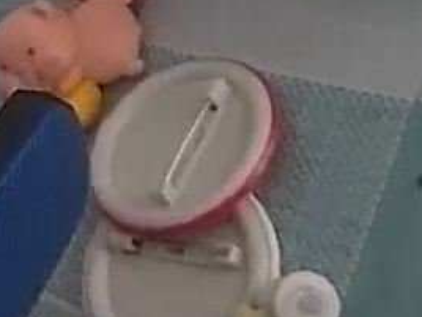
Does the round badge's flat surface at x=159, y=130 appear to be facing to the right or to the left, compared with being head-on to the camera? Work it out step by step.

Normal (right, down, forward): x=-0.48, y=-0.48, z=-0.73
Result: Left

